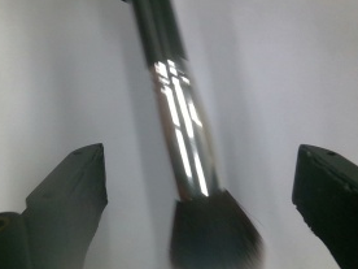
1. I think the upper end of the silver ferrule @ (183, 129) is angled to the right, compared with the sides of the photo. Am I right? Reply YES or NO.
NO
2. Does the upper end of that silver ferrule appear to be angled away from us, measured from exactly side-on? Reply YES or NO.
YES
